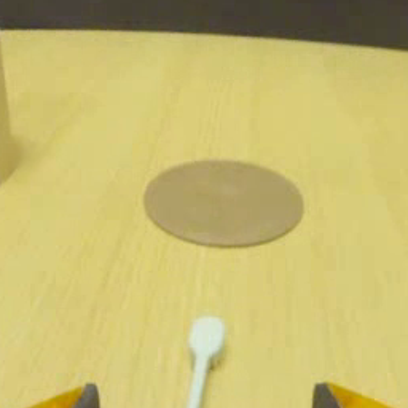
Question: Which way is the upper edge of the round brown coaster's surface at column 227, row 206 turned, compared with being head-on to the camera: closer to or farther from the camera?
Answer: Farther from the camera

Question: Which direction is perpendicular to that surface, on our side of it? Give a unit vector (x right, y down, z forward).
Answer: x=0.05, y=-0.82, z=-0.57

